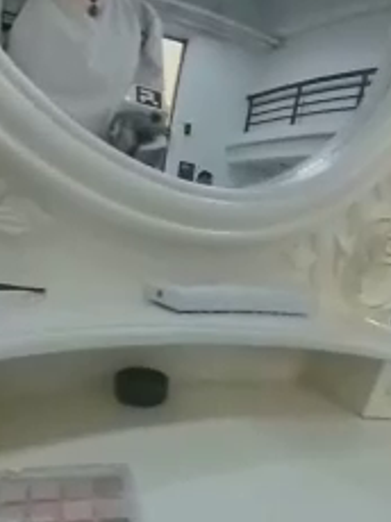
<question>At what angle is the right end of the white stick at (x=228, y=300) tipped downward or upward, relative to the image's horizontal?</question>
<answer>2 degrees down.</answer>
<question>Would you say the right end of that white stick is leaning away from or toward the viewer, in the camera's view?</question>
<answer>Away.</answer>
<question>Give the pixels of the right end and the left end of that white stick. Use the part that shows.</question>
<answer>(x=310, y=305) and (x=146, y=299)</answer>
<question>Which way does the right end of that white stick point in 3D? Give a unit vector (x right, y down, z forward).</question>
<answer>[0.78, 0.08, 0.62]</answer>
